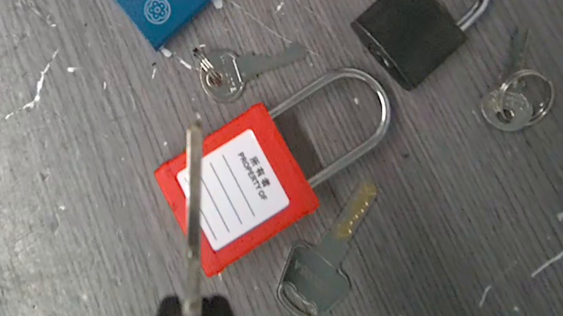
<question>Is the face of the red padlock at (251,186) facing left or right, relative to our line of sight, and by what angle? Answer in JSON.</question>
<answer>{"direction": "right", "degrees": 4}</answer>
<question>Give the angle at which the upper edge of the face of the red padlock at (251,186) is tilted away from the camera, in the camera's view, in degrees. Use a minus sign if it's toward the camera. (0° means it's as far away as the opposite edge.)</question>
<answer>-5</answer>
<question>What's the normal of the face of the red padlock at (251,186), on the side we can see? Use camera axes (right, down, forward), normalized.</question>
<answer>(0.12, 0.04, -0.99)</answer>
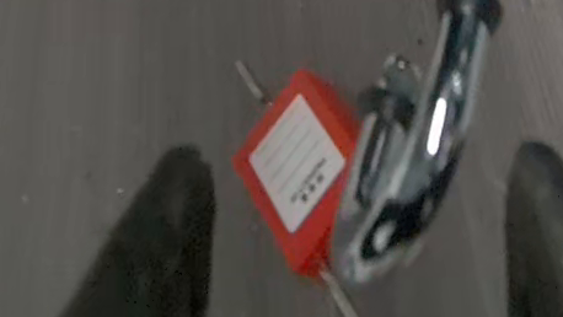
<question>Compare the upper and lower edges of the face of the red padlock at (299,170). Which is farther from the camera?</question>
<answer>the upper edge</answer>
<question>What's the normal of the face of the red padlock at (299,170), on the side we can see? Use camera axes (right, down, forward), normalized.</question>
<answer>(-0.60, -0.18, -0.78)</answer>
